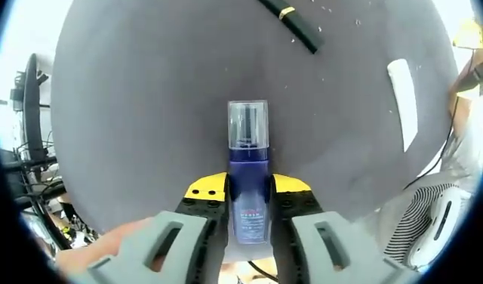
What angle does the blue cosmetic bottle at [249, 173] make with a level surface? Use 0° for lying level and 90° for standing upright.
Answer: 1 deg
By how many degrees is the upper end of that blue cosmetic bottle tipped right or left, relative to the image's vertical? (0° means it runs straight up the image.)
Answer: 1 deg left
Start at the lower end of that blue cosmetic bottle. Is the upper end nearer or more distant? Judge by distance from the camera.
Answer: Nearer
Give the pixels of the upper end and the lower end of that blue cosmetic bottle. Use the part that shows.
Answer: [248, 101] and [249, 243]
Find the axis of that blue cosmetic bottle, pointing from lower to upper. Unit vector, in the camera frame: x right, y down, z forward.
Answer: x=-0.02, y=-0.98, z=-0.19
